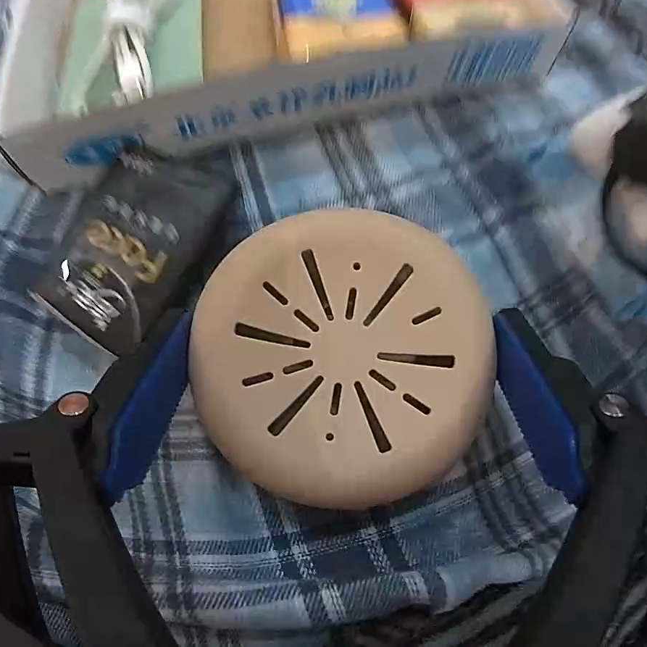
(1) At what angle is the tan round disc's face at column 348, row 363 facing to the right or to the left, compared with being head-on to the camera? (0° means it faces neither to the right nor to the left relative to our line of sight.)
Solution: 1 degree to the left
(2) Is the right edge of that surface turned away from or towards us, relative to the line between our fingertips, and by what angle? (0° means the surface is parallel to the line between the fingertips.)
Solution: 2 degrees towards us
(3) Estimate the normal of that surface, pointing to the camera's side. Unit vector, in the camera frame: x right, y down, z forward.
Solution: (-0.07, -0.22, -0.97)
